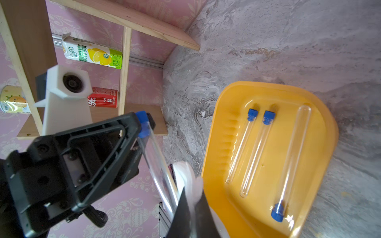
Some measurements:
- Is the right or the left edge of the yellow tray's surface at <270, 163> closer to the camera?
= The right edge.
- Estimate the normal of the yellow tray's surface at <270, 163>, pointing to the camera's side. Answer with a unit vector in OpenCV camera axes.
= (-0.86, -0.03, -0.51)
